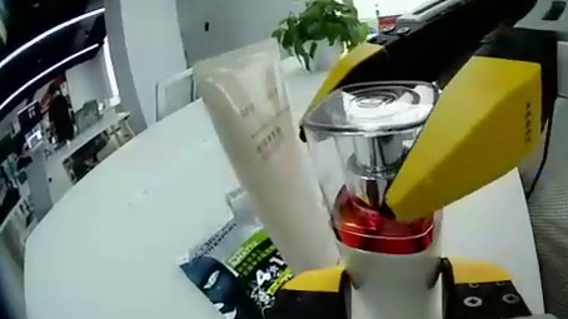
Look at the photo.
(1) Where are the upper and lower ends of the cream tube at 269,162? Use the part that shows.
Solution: 234,49 and 320,270
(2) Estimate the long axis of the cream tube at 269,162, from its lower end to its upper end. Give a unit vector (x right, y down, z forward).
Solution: x=-0.32, y=-0.86, z=-0.39
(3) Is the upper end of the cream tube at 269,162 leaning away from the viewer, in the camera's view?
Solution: No
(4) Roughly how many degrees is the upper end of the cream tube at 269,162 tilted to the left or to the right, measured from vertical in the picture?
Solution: Left by 21 deg
